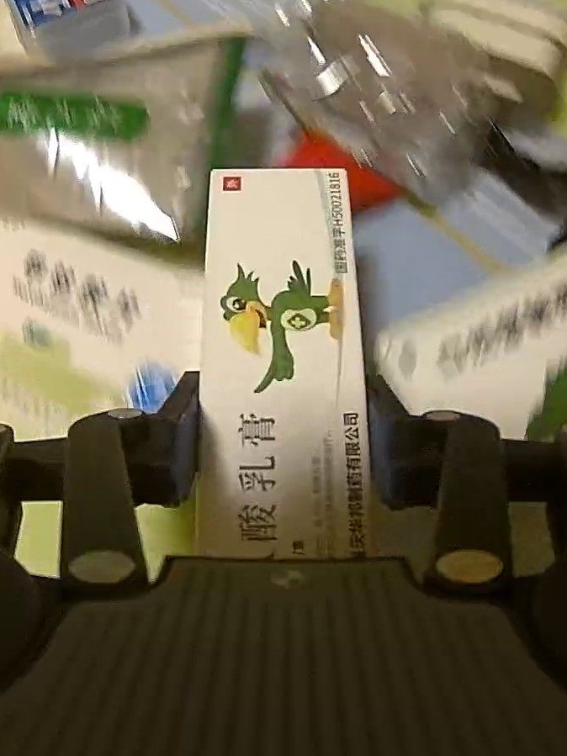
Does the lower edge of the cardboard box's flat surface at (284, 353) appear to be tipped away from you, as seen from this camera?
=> no
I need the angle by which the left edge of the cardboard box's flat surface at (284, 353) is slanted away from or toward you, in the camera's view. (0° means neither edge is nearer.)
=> away by 2°
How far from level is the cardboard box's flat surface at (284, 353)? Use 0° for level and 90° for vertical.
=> 3°
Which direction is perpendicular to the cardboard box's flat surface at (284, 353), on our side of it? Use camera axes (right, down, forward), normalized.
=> x=-0.03, y=-0.29, z=-0.96
